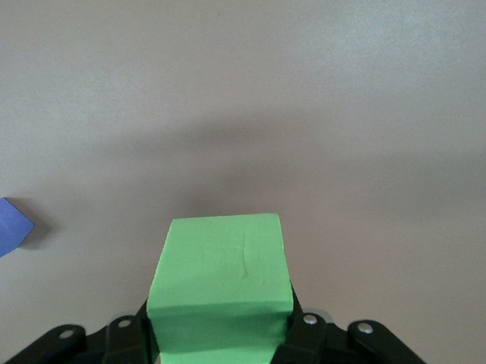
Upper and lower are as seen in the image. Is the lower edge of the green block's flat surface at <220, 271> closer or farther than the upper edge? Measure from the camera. closer
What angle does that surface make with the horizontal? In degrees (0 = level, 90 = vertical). 84°
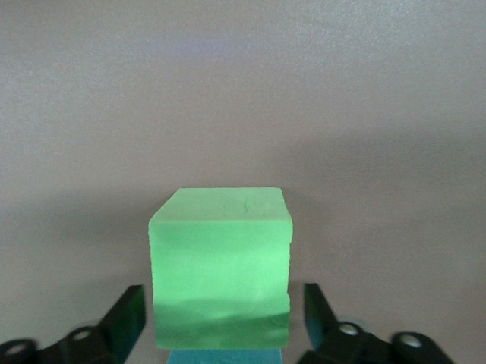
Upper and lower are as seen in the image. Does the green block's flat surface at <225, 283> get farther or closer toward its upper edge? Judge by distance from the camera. closer
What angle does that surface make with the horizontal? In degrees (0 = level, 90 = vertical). 3°
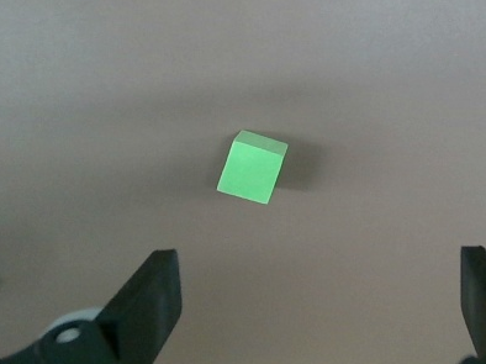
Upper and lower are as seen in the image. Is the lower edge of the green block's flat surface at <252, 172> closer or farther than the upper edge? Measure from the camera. farther
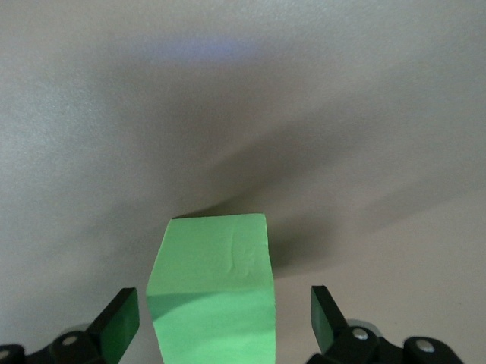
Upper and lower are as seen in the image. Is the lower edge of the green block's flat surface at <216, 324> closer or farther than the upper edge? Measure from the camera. farther
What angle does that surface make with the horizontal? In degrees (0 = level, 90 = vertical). 2°
